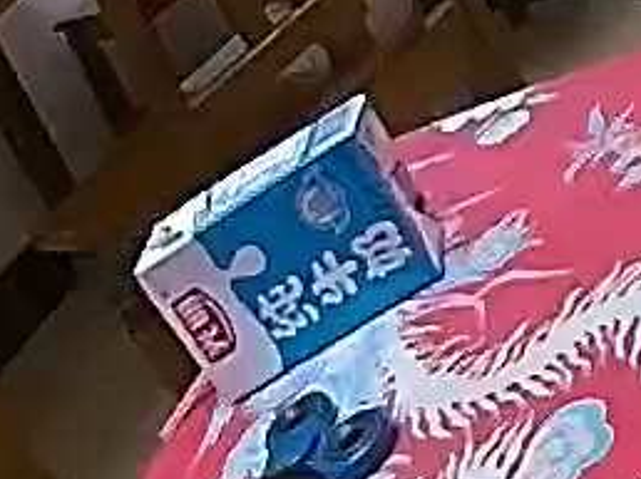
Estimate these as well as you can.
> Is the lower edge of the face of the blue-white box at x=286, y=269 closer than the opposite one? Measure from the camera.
no
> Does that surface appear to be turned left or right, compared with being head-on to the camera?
left
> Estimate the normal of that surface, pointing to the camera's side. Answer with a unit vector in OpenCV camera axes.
x=-0.11, y=0.43, z=-0.89
